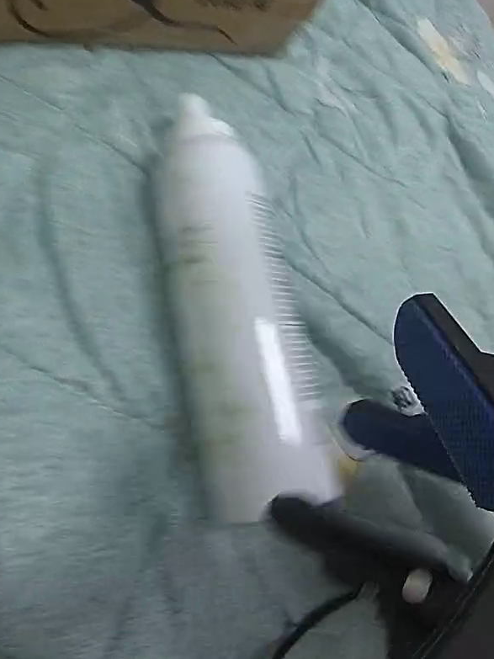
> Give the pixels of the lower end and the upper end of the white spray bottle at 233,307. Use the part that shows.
280,517 and 184,94
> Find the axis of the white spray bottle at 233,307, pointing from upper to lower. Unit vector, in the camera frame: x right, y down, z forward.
x=0.22, y=0.95, z=-0.20
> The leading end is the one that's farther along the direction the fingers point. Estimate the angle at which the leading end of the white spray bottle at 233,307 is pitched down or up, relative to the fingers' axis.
41° up
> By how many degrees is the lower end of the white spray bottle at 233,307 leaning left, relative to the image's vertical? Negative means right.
-13
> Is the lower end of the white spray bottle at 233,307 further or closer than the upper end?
closer
